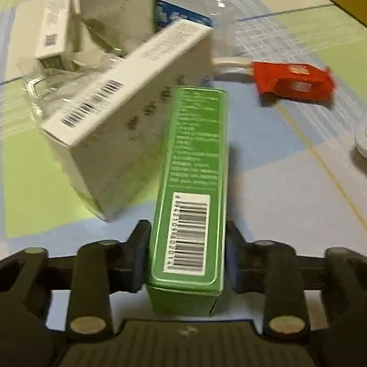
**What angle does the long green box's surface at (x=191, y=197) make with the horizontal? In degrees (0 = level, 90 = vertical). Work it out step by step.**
Normal (right, down, forward): (0.01, -0.53, -0.85)
Up: (-0.03, -0.52, -0.86)
Result: 2°

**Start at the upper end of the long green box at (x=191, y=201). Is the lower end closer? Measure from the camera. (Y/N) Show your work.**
Ends: lower (x=180, y=316); upper (x=202, y=86)
Axis, upper to lower (right, down, forward): (-0.09, 0.85, -0.52)
Result: Y

